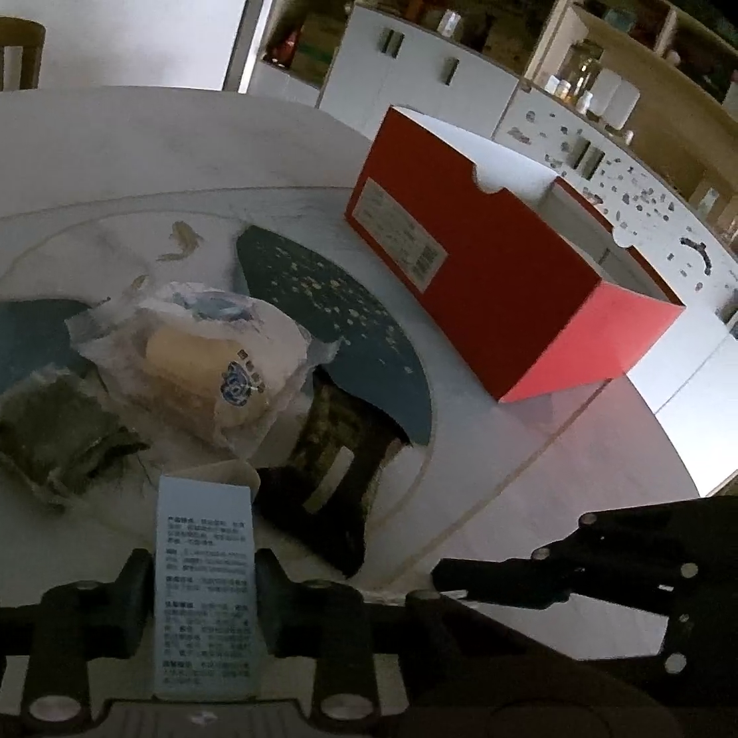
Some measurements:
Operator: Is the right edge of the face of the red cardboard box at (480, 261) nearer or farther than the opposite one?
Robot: nearer
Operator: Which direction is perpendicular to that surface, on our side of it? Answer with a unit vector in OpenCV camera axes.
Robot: (-0.74, 0.10, -0.67)
